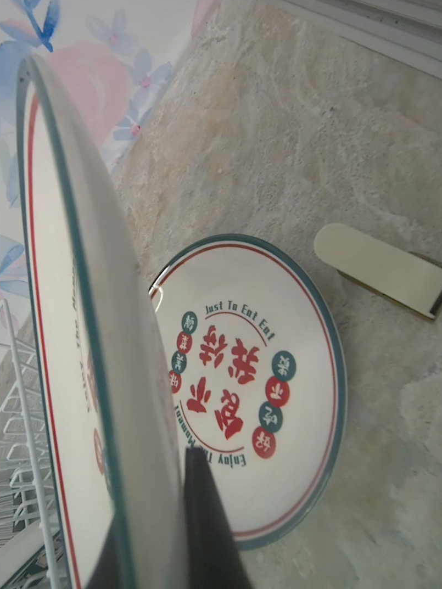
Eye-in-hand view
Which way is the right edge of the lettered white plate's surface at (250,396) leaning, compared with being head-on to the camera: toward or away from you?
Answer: Toward me
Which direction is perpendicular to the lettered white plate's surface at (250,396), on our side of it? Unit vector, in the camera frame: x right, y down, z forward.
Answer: [-0.65, -0.17, -0.74]
